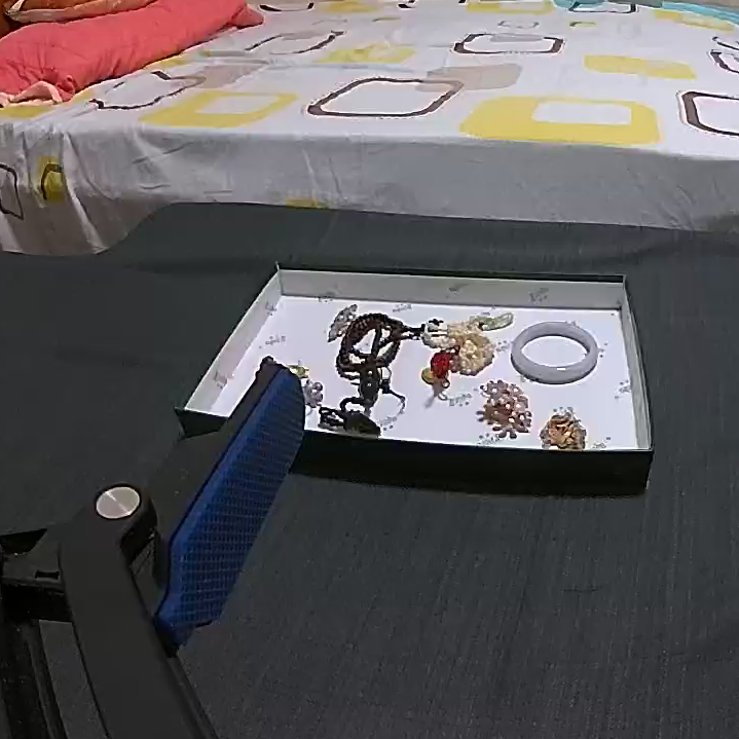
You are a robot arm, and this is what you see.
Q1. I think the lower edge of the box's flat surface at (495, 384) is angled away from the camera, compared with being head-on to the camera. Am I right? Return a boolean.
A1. False

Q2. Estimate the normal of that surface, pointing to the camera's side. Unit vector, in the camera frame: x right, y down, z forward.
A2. [-0.13, -0.76, -0.64]

